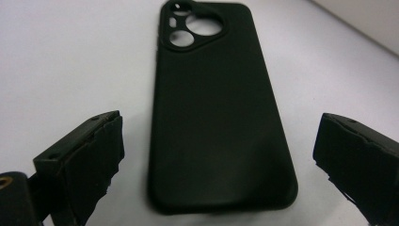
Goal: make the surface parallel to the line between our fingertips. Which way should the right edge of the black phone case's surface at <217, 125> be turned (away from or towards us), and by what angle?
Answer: Turn it 3° towards us
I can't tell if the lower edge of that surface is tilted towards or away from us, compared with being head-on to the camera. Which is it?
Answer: Towards
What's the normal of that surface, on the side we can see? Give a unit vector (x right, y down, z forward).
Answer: (0.06, -0.49, -0.87)
